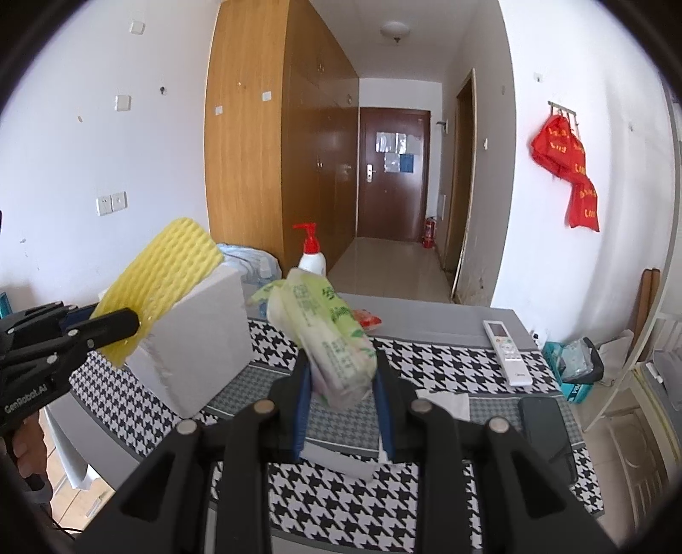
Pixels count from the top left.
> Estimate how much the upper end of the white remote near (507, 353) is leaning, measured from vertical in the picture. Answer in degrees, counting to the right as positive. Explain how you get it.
Ends: upper (489, 316); lower (523, 391)
Result: -25
